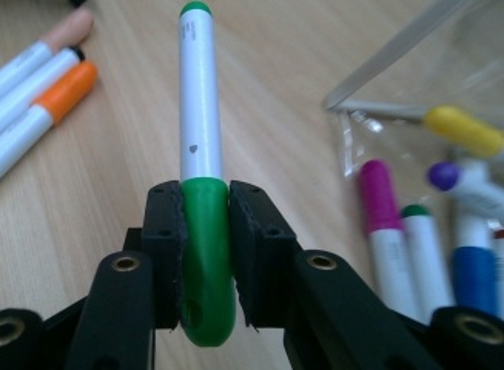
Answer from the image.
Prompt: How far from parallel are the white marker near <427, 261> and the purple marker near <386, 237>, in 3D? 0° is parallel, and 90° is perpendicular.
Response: 3°

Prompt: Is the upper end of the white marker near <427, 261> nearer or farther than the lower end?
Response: farther

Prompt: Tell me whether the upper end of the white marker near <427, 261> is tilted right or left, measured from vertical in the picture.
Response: left

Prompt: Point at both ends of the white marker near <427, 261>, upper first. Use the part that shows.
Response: <414, 205> and <441, 323>

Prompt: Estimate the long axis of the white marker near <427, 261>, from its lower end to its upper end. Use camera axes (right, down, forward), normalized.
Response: [0.05, -0.84, 0.55]

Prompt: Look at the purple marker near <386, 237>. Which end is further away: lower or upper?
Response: upper

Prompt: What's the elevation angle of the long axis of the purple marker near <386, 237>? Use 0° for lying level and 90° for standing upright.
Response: 1°

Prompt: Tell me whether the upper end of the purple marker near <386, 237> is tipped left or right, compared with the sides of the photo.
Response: left

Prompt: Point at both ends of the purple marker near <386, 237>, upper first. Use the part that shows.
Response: <372, 160> and <400, 320>

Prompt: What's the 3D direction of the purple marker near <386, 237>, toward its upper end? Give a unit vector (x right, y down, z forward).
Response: [0.03, -0.86, 0.51]

